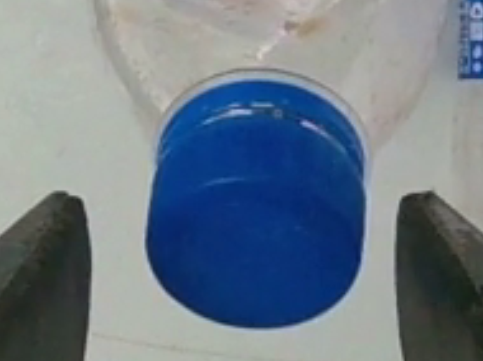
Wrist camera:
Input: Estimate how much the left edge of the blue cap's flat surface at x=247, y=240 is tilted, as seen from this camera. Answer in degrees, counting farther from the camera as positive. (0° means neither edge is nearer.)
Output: -7
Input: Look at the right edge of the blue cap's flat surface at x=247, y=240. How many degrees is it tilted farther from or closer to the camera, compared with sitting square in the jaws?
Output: farther by 5°
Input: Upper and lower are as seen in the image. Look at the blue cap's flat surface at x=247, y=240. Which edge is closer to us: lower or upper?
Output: upper
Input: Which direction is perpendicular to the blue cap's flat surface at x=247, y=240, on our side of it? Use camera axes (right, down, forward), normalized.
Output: (0.09, 0.56, -0.83)
